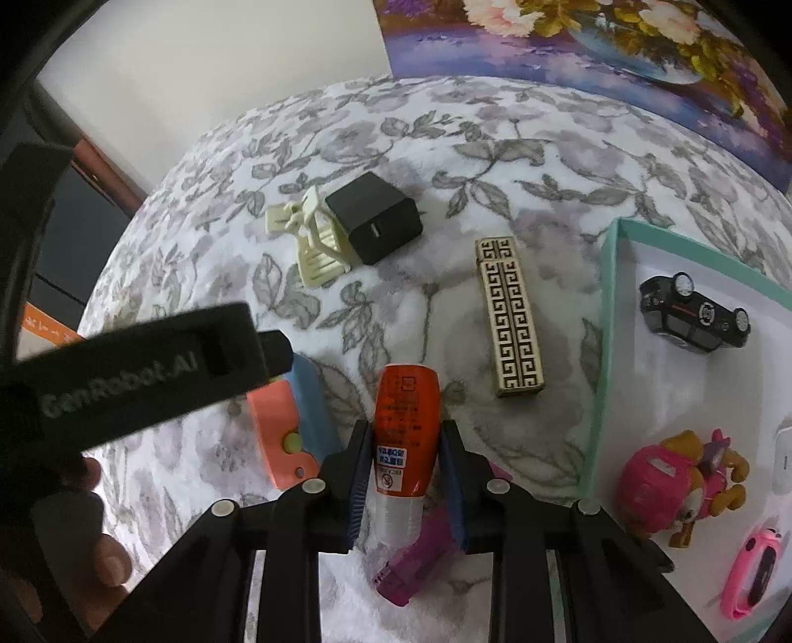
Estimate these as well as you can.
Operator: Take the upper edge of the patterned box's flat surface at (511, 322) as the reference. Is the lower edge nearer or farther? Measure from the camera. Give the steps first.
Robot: Normal (right, down, forward): [-0.22, -0.41, -0.89]
Result: nearer
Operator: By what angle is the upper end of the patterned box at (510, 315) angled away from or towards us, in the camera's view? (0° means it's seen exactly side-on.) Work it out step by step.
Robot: Ends: upper (490, 236); lower (523, 395)
Axis, lower to upper (right, down, forward): [-0.04, -0.90, 0.43]
Result: away from us by 26 degrees
